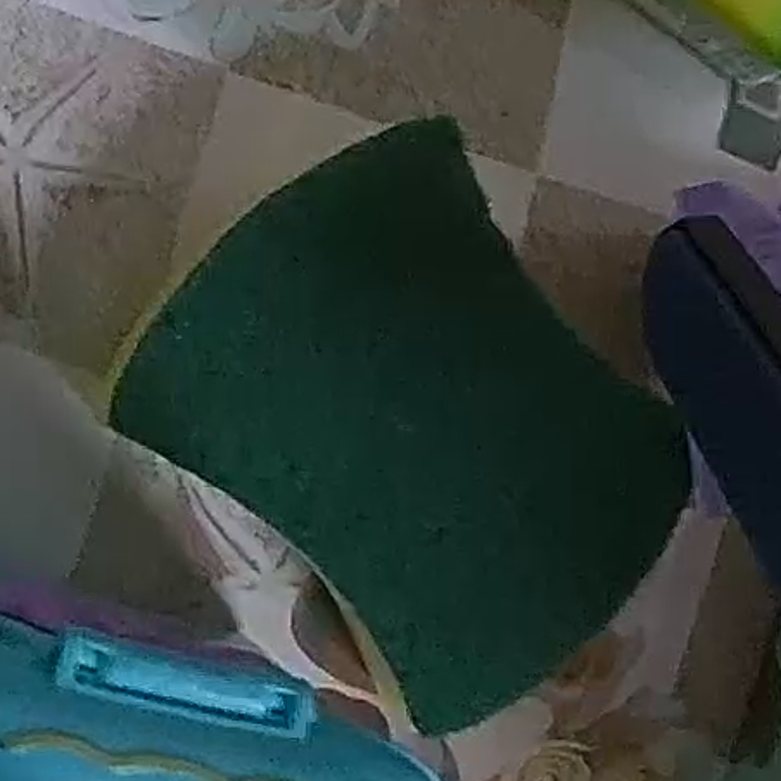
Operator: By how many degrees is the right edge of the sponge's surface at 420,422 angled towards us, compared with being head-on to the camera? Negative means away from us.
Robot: -22
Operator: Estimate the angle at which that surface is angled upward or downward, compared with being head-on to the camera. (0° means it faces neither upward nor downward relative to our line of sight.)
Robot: down by 6°
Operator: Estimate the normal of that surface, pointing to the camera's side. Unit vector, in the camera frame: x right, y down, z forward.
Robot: x=0.35, y=0.07, z=-0.93
